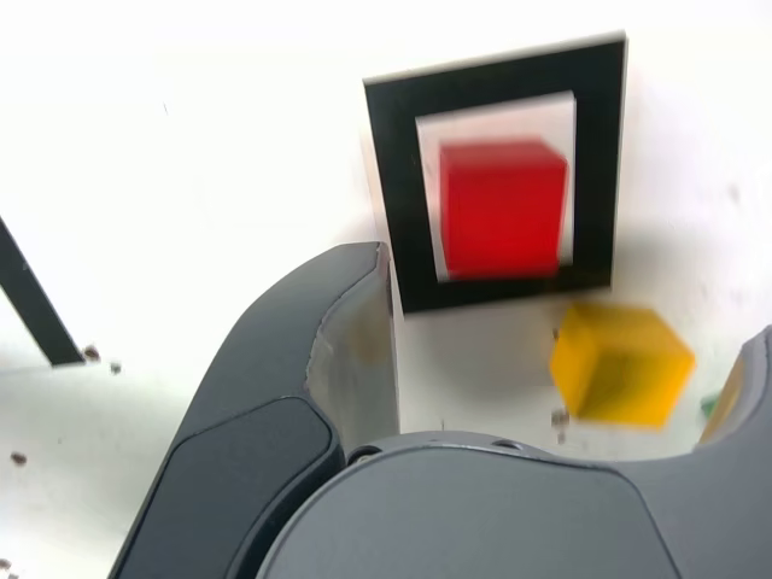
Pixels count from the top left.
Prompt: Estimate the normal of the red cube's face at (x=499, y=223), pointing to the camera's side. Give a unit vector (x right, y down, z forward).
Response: (0.00, 0.48, -0.88)

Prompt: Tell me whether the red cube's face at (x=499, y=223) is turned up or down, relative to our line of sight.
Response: Down

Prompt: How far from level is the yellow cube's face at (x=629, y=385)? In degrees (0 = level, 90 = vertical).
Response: 3°

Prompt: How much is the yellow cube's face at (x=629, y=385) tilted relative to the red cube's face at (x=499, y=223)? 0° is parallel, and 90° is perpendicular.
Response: 4°

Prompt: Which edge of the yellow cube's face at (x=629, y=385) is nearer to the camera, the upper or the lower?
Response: The upper edge

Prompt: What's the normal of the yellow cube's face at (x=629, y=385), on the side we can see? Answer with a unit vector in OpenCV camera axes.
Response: (-0.06, 0.44, -0.90)

